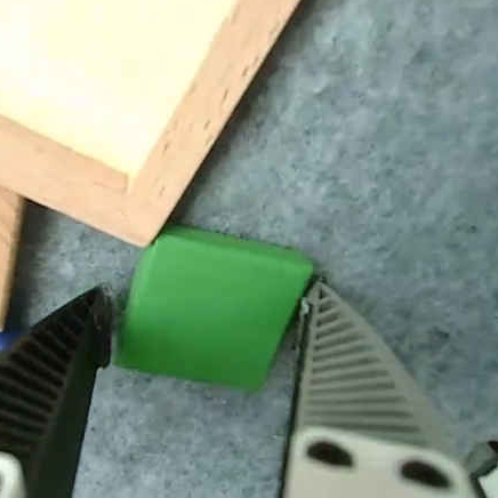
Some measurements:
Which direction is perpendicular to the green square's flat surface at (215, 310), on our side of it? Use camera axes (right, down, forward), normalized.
[0.19, 0.44, -0.88]
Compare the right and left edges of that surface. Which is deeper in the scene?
the right edge
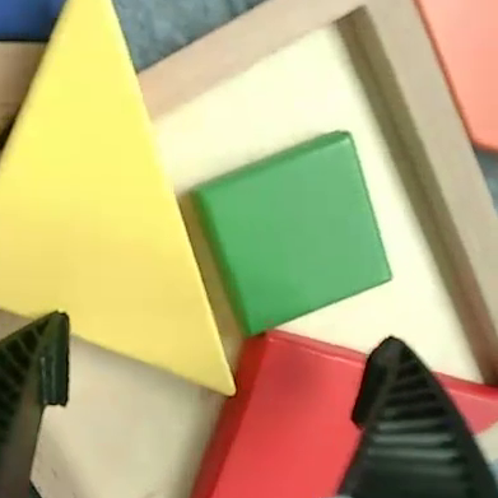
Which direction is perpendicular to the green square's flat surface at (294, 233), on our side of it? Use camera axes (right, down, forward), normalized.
[0.30, 0.20, -0.93]
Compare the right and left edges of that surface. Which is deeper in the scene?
the right edge
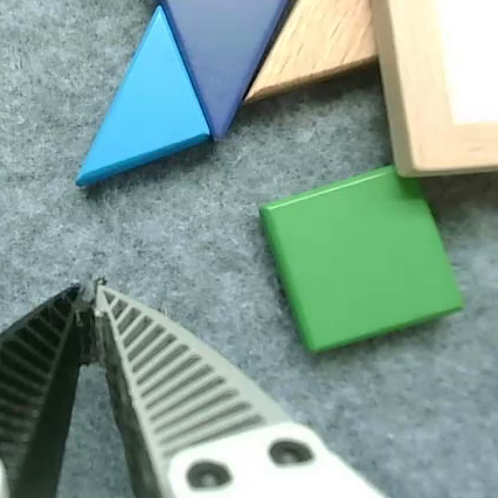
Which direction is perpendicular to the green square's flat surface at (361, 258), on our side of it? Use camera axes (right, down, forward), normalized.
[0.17, -0.03, -0.99]
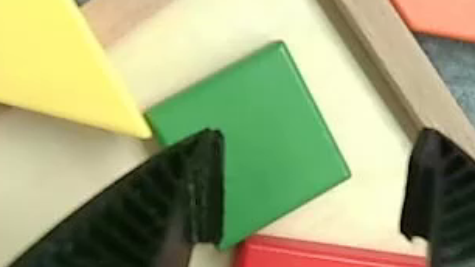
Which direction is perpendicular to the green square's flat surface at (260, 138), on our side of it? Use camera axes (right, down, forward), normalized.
[0.10, 0.17, -0.98]
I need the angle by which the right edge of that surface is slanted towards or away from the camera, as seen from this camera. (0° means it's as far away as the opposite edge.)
away from the camera by 8 degrees
